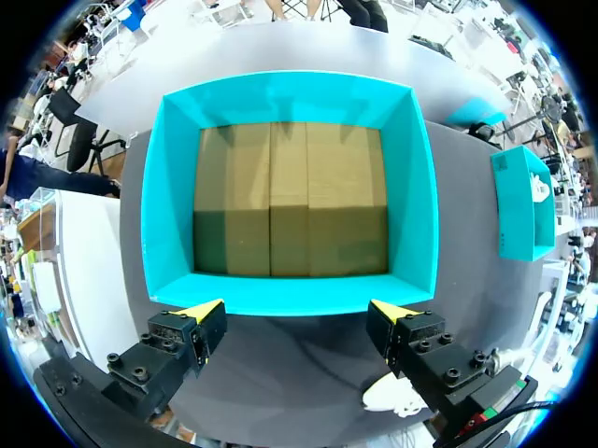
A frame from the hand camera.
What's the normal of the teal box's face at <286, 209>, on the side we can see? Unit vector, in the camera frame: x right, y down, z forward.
x=0.02, y=-0.02, z=-1.00

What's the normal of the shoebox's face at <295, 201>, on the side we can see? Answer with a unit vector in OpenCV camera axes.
x=0.02, y=-0.02, z=-1.00

